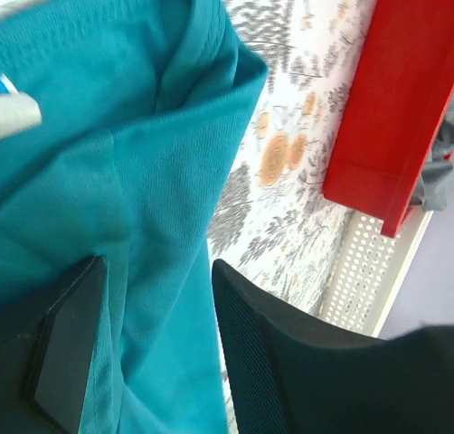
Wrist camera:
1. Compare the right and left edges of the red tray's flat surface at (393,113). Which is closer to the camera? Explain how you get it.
Normal (right, down, forward): (-0.68, 0.15, -0.72)
Result: The right edge.
